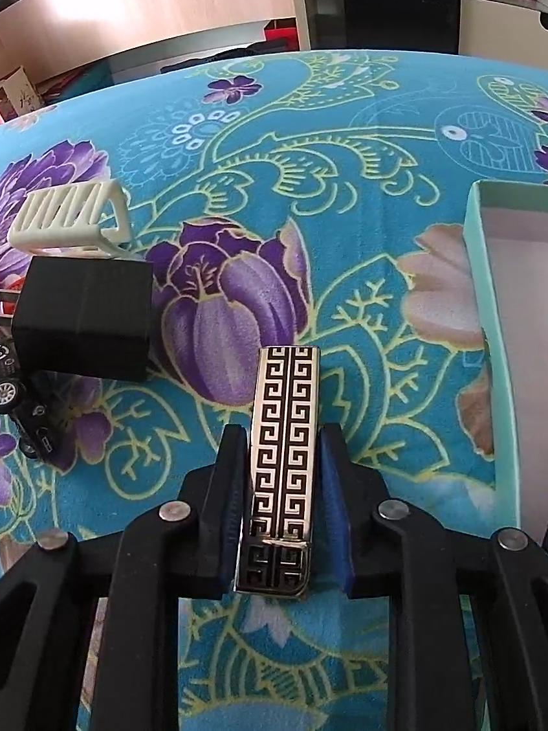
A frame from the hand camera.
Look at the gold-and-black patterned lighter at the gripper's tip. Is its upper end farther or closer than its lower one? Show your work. Ends: upper <293, 345>; lower <271, 597>
Axis, lower to upper (right, down, forward): x=0.09, y=-0.89, z=0.45
Result: Farther
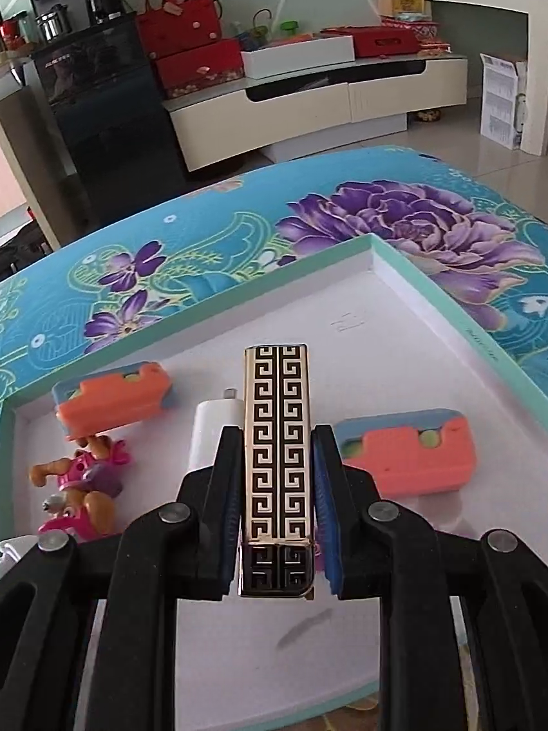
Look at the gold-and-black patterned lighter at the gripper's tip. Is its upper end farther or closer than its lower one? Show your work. Ends: upper <274, 345>; lower <281, 597>
Axis, lower to upper (right, down, forward): x=-0.02, y=-0.87, z=0.50
Result: Farther
